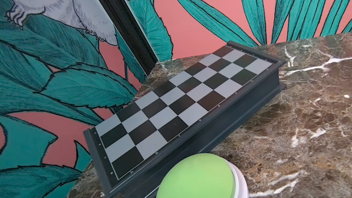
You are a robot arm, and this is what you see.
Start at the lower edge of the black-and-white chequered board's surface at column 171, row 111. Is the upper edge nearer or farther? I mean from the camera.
Farther.
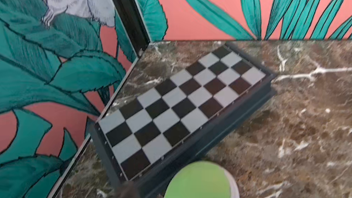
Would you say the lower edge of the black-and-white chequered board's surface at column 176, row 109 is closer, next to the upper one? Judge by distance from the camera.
Yes.
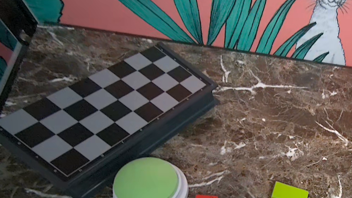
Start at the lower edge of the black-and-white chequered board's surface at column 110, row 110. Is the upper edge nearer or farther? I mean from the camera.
Farther.
